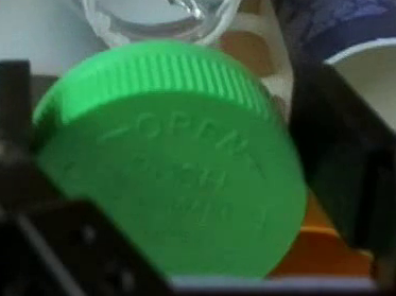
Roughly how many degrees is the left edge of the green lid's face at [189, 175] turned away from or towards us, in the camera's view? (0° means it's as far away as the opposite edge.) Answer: towards us by 7°
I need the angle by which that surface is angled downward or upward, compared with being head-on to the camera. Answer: downward by 31°
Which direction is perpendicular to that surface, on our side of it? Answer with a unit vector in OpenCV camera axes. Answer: (0.12, 0.48, -0.87)
